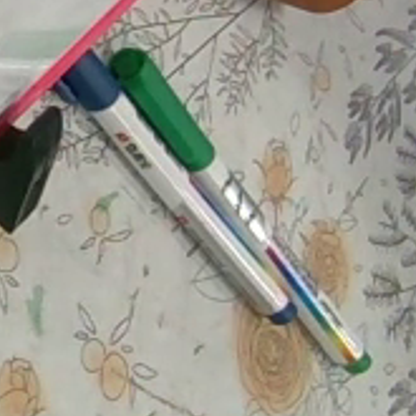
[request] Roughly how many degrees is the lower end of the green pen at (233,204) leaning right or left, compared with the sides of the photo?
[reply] right by 37°
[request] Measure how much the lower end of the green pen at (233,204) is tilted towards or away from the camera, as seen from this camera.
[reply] away from the camera by 42°
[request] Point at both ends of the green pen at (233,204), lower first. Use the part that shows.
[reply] (361,372) and (117,52)
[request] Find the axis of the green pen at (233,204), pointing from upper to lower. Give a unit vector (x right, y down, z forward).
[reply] (0.44, 0.63, 0.64)
